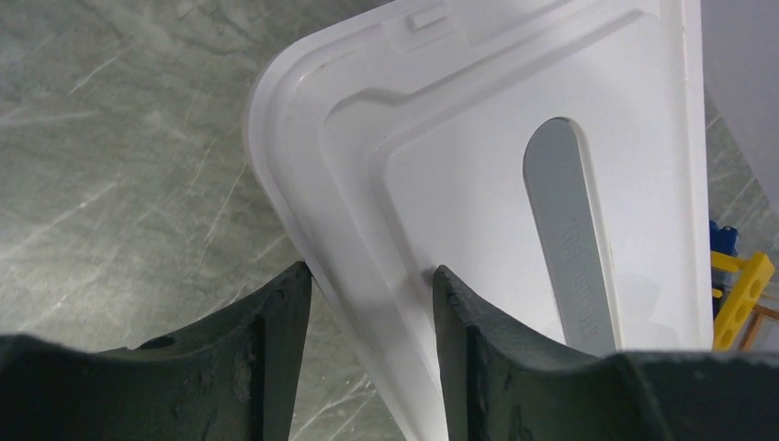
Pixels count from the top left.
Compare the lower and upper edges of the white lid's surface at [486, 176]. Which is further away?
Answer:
lower
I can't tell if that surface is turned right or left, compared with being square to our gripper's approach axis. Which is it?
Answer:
right
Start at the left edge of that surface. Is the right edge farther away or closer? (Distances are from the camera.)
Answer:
farther away
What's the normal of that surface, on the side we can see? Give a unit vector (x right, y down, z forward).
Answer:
(0.43, 0.23, -0.87)
